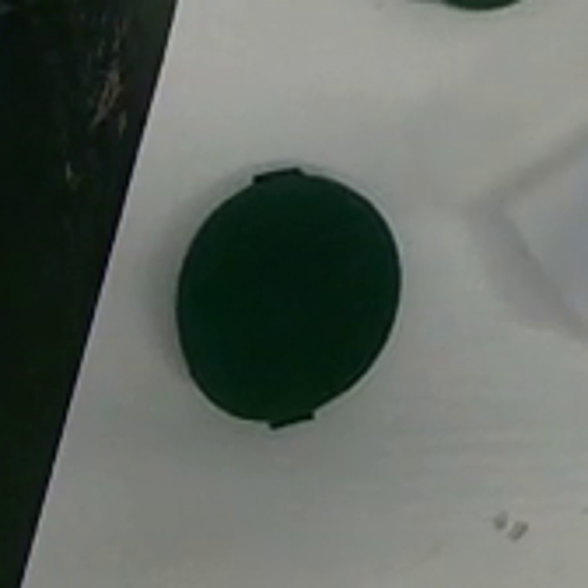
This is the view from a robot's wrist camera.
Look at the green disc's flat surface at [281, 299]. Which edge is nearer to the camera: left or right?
left

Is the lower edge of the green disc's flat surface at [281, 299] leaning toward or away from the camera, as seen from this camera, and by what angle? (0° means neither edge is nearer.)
6° away

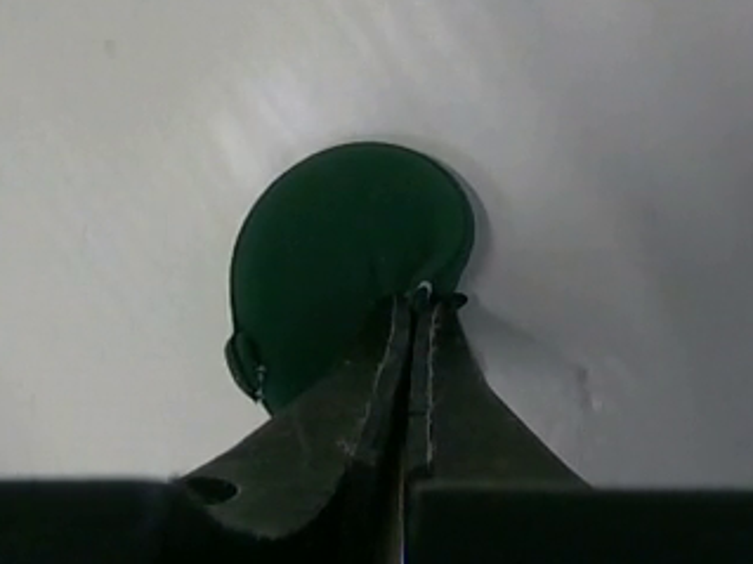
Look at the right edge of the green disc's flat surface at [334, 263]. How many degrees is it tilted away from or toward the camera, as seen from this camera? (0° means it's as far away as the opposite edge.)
14° toward

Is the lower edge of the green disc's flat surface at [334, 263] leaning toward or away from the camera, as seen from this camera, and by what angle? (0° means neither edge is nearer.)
11° away

